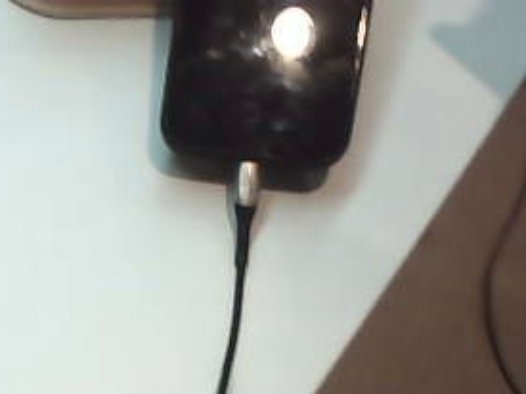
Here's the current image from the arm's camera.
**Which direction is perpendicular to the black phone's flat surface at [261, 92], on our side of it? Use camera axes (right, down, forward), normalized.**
x=0.22, y=-0.18, z=-0.96

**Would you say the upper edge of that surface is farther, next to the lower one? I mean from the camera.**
yes

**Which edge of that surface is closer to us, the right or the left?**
left

